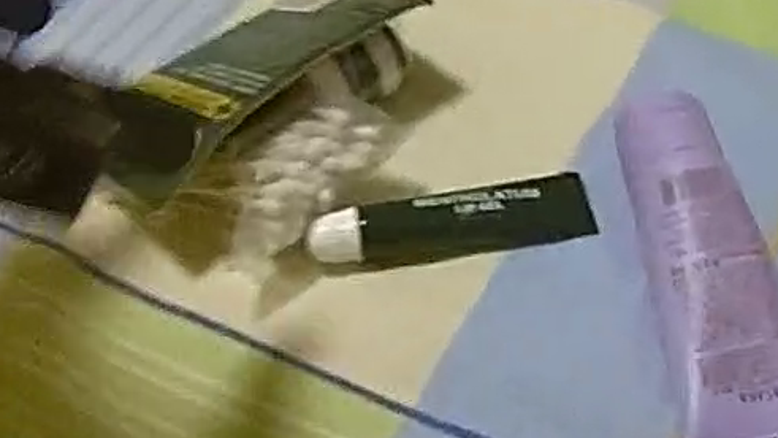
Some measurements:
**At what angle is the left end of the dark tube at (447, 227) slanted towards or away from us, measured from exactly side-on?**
Towards by 7°

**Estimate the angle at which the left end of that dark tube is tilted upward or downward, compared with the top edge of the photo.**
Down by 9°

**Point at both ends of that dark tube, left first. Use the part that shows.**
(300, 250) and (595, 204)

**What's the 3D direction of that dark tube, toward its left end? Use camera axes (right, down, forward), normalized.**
(-0.99, 0.15, -0.07)

